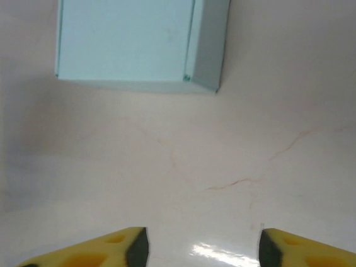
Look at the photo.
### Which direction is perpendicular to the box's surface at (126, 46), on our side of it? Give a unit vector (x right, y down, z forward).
x=-0.57, y=-0.02, z=-0.82

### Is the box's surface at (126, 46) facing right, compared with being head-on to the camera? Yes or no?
No.

